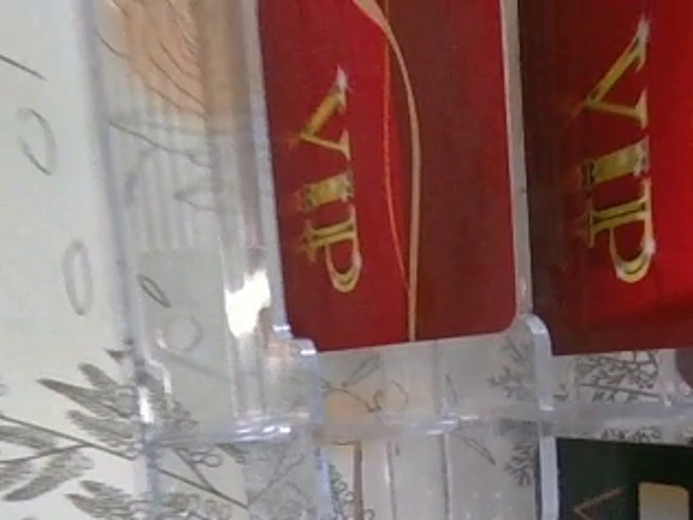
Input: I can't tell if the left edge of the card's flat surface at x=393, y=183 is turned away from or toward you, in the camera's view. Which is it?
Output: Away from me.
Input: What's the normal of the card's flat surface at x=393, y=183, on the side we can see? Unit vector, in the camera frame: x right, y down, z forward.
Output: x=-0.72, y=-0.03, z=-0.70
